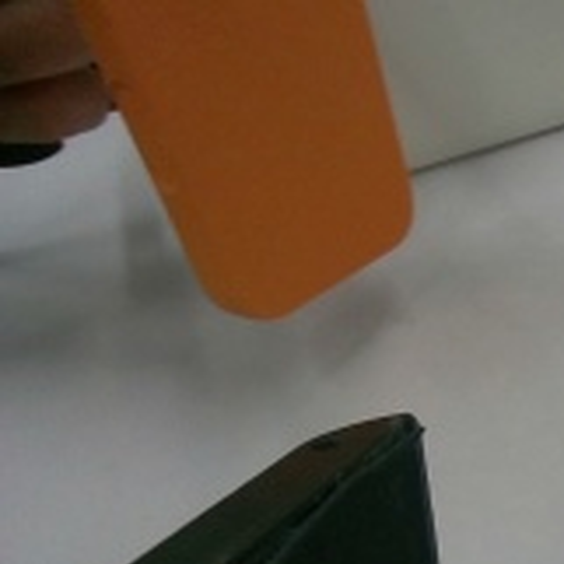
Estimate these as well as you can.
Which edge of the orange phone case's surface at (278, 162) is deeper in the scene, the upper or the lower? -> Lower
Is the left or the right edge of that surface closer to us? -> Left
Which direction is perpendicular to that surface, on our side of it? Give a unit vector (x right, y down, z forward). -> (0.52, 0.23, -0.82)
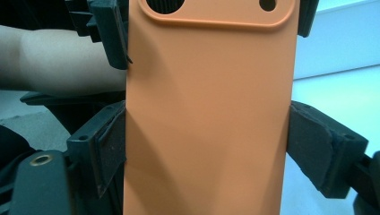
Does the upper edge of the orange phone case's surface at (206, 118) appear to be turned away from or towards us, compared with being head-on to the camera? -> Towards
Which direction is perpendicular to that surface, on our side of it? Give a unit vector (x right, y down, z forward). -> (-0.01, 0.16, -0.99)
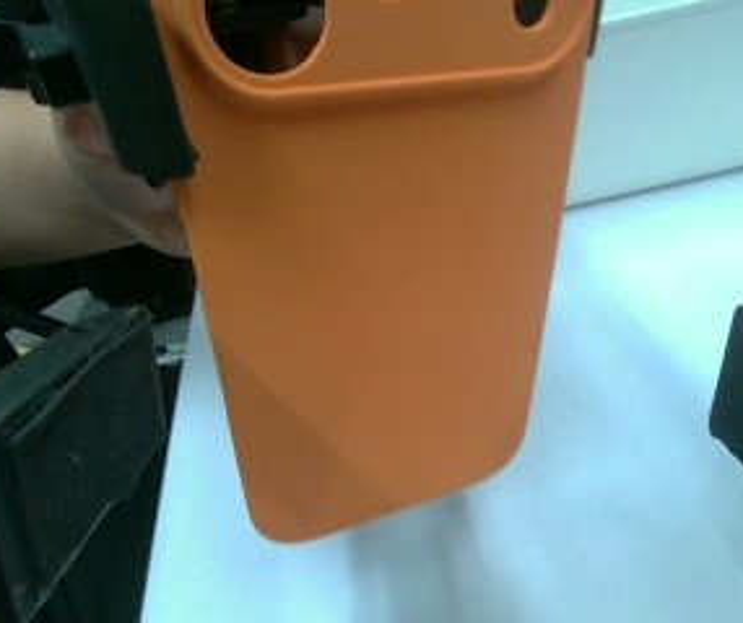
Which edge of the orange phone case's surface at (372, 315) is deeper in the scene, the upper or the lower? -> Lower
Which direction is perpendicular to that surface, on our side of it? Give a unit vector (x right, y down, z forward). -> (0.32, 0.52, -0.79)
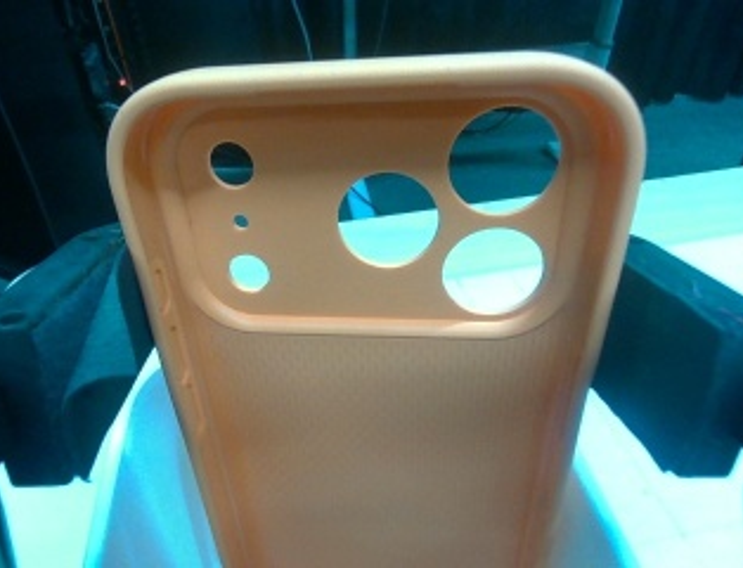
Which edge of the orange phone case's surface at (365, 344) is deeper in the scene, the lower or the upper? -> Lower
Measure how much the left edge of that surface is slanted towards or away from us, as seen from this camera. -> 4° away
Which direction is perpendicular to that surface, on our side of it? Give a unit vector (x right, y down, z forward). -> (-0.05, 0.36, -0.93)
